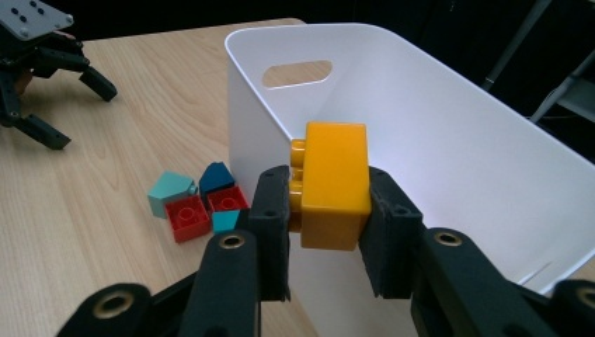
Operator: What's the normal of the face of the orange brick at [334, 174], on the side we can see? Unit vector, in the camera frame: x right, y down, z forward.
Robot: x=0.00, y=-0.60, z=-0.80
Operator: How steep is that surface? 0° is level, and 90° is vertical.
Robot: 12 deg.
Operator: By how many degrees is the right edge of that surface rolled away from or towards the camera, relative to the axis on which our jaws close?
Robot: 1 deg towards.
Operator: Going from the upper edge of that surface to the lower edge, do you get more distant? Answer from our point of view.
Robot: Nope.
